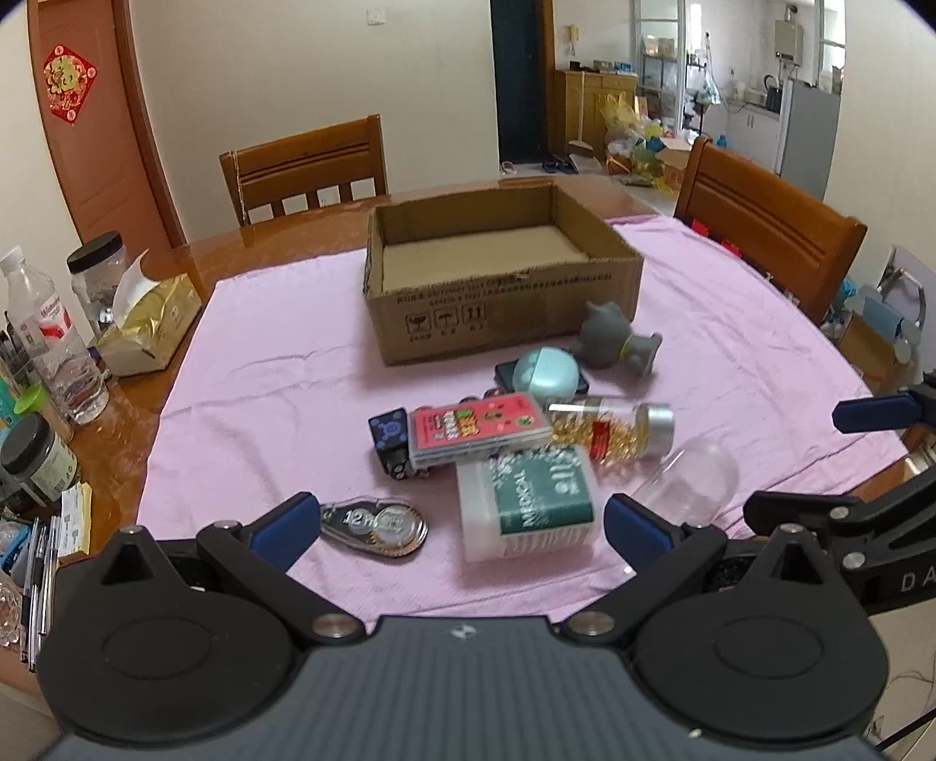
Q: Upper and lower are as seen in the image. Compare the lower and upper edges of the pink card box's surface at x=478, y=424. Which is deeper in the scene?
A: the upper edge
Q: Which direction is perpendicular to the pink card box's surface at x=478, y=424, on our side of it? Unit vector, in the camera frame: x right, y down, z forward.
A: x=-0.12, y=-0.89, z=-0.45
